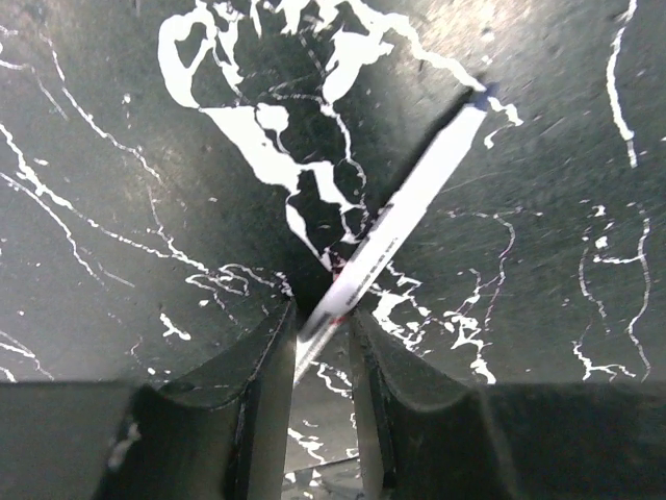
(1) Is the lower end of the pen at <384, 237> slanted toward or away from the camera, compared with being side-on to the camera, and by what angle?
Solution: Away by 33 degrees.
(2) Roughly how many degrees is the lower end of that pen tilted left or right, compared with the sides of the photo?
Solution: Left by 36 degrees.
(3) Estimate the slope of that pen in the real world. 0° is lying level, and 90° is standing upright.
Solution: 1 degree.
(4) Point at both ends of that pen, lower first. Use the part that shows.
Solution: <284, 376> and <494, 85>
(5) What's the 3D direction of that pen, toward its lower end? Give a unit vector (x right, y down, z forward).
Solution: x=-0.45, y=0.71, z=0.54
